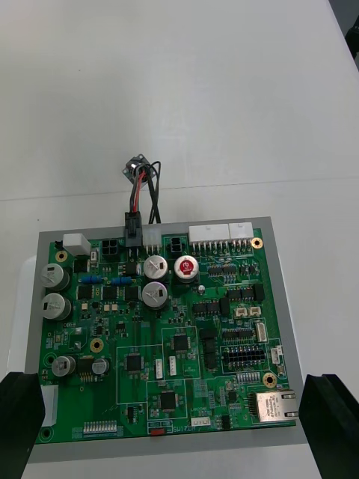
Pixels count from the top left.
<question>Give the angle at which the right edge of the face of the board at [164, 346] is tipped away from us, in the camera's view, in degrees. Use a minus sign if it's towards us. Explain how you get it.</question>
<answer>Normal (right, down, forward): [-0.01, -0.35, -0.94]
Result: -3</answer>
